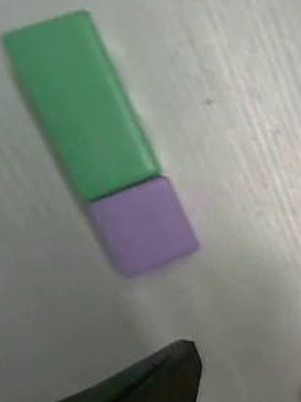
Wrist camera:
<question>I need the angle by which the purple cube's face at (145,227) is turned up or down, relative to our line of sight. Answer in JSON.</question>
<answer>{"direction": "down", "degrees": 2}</answer>
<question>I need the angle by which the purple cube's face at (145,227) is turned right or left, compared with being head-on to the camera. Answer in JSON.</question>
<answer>{"direction": "left", "degrees": 3}</answer>
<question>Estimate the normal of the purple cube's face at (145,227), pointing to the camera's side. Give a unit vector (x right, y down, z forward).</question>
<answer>(-0.04, -0.01, -1.00)</answer>
